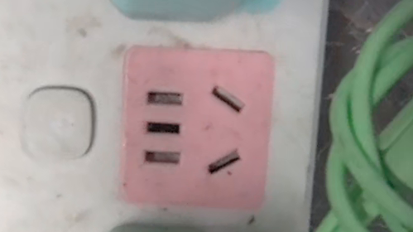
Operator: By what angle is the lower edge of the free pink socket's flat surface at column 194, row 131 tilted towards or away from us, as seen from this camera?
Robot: 5° away
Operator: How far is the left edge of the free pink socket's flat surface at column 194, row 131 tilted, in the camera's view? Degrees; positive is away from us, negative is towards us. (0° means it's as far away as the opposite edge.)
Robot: -5
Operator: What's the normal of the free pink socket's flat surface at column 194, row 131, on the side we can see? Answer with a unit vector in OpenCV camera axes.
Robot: x=0.11, y=0.06, z=-0.99
